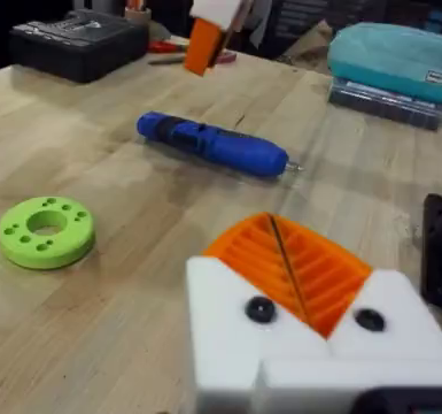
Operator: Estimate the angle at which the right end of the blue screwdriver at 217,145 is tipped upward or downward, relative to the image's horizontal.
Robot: Down by 17 degrees.
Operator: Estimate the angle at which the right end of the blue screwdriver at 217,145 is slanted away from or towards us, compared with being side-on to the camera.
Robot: Towards by 16 degrees.
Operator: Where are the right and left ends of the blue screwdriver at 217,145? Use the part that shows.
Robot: 299,170 and 138,121
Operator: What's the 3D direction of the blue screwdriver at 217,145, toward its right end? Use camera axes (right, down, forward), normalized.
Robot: [0.92, 0.33, -0.21]
